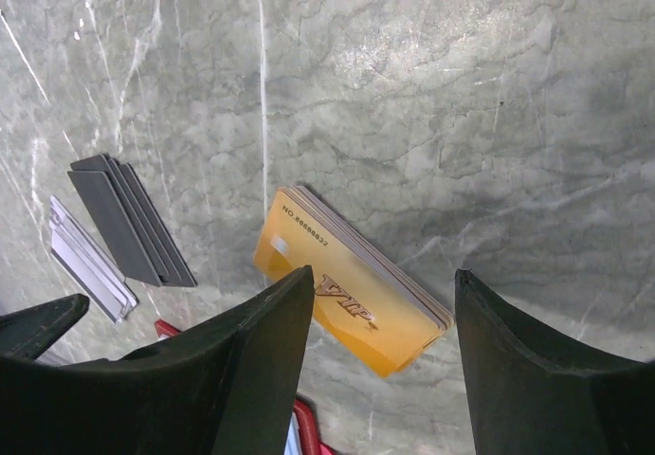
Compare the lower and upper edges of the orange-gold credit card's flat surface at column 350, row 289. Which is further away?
Lower
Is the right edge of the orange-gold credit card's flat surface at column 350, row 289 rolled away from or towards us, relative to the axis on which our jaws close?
Towards
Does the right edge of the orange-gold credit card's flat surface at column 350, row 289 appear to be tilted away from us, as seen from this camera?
No
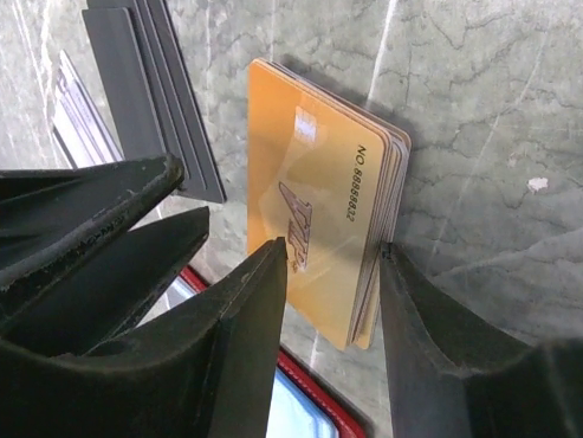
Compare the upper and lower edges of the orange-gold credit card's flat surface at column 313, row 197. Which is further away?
Lower
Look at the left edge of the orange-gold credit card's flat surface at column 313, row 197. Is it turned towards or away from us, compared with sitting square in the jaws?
Away
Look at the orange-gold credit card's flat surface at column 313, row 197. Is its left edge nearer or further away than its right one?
Further away
